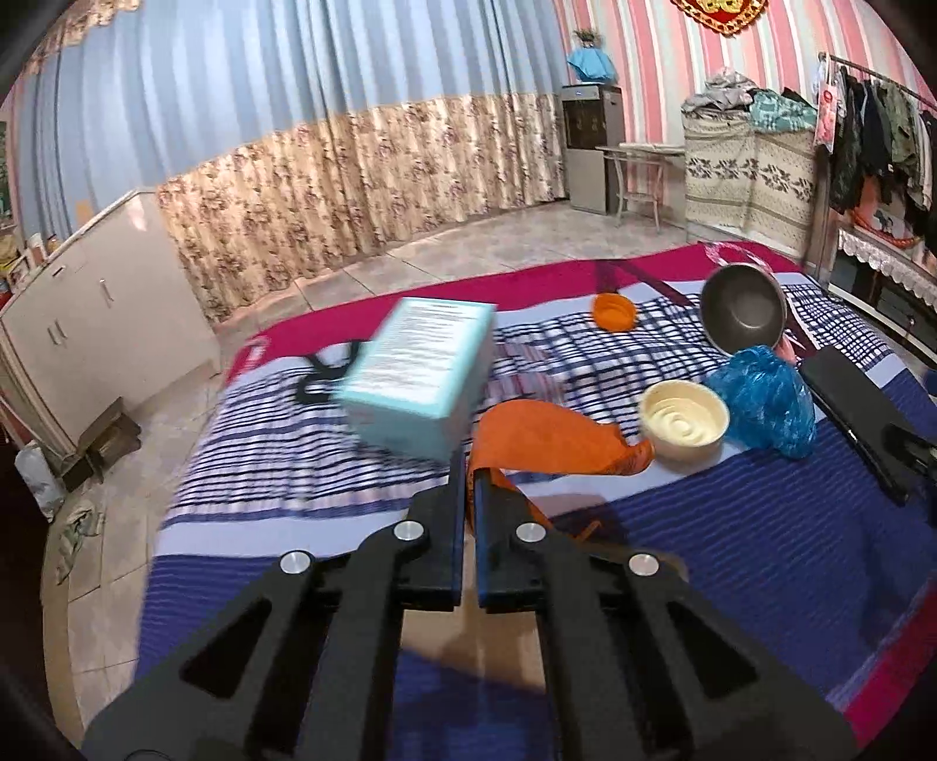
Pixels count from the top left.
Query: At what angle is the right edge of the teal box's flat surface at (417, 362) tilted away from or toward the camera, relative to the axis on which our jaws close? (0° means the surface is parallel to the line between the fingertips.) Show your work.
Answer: Normal (right, down, forward): (-0.09, -0.69, -0.71)
Line between the fingertips: (1.00, 0.01, 0.02)
Result: toward by 6 deg
